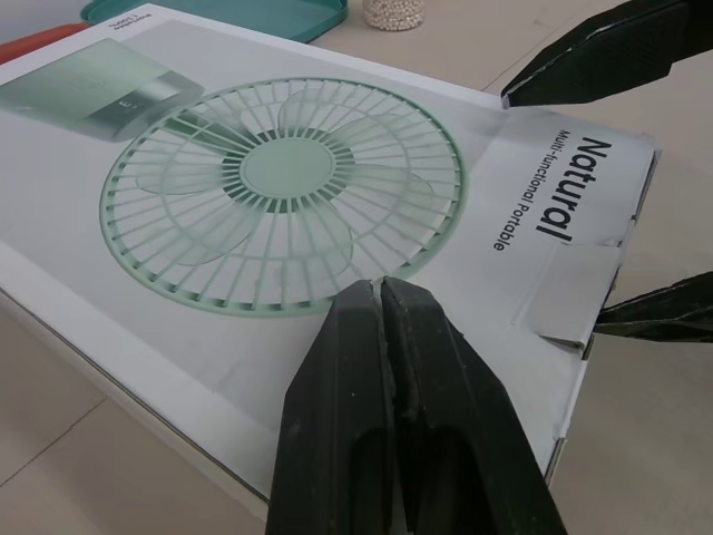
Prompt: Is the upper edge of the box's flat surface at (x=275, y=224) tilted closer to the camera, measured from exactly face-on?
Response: No

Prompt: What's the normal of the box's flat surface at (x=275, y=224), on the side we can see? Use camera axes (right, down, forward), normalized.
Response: (-0.01, -0.63, -0.78)

